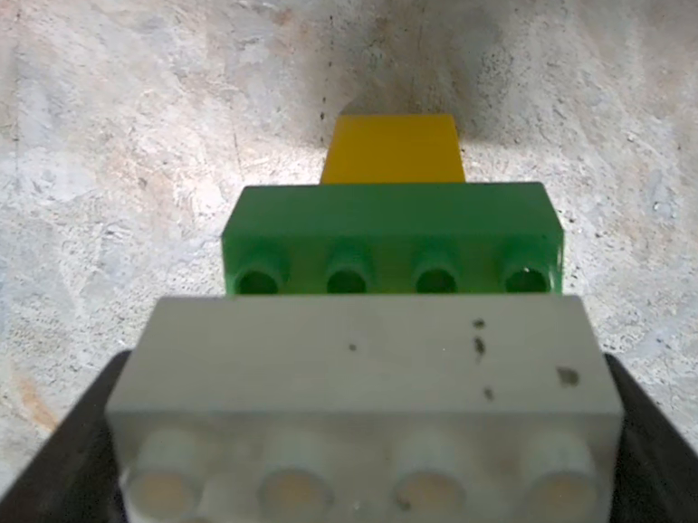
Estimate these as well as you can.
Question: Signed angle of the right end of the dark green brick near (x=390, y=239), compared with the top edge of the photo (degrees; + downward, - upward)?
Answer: 0

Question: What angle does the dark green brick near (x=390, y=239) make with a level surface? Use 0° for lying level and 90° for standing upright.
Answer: 1°.

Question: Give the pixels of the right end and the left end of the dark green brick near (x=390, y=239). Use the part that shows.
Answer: (x=563, y=238) and (x=221, y=240)

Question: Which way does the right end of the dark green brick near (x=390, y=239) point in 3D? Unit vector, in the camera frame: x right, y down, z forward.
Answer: (1.00, 0.00, -0.03)

